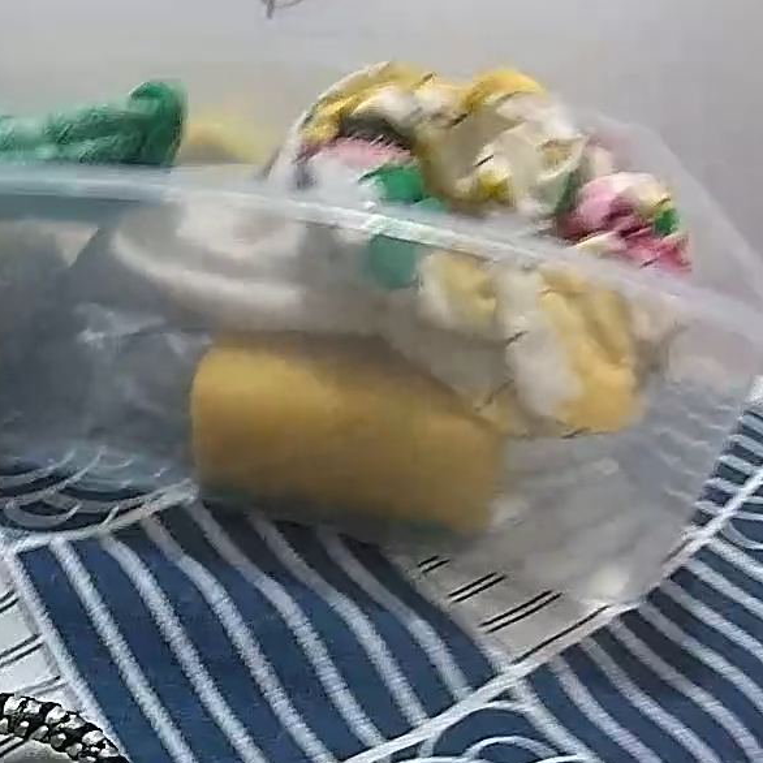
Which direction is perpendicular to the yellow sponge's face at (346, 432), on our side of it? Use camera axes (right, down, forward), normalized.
[-0.14, 0.53, -0.84]
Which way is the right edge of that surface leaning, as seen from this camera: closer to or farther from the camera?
Closer to the camera
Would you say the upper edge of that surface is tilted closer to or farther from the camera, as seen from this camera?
Closer to the camera
